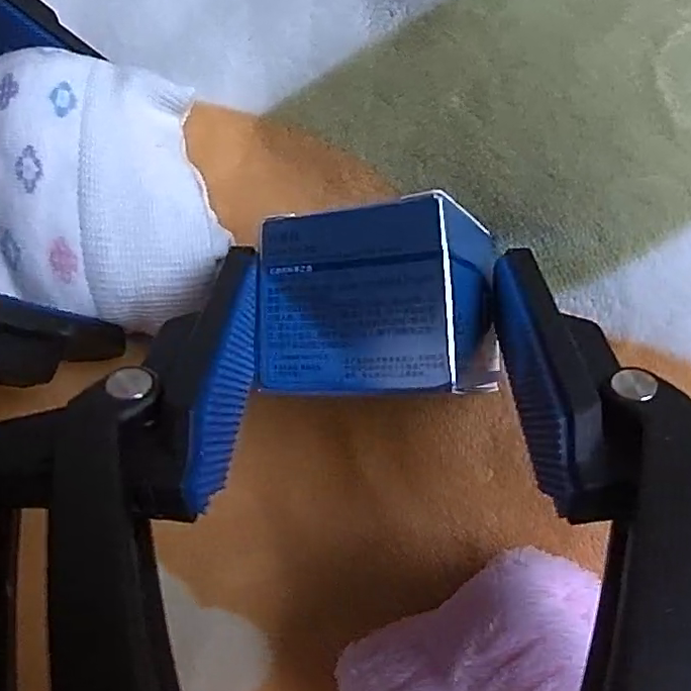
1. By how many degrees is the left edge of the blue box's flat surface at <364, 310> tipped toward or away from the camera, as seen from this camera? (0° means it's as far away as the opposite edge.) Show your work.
Normal (right, down, forward): [-0.42, 0.07, -0.91]
Result: 23° away from the camera
